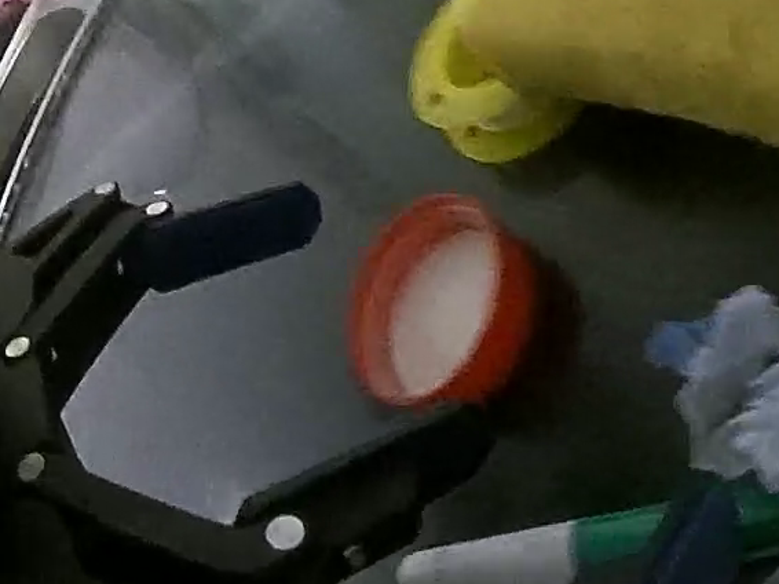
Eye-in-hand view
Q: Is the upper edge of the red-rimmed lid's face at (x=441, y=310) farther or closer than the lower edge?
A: farther
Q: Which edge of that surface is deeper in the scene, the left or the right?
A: left
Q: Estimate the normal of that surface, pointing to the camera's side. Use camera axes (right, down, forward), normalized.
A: x=-0.71, y=-0.34, z=-0.62
